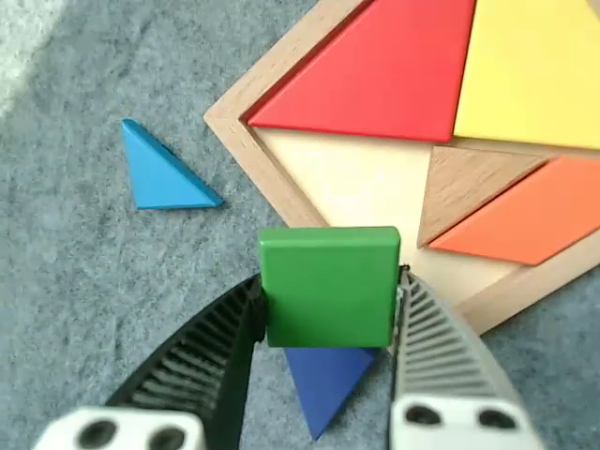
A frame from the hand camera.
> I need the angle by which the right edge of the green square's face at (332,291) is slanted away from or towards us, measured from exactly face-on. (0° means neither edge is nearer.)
Towards us by 2 degrees
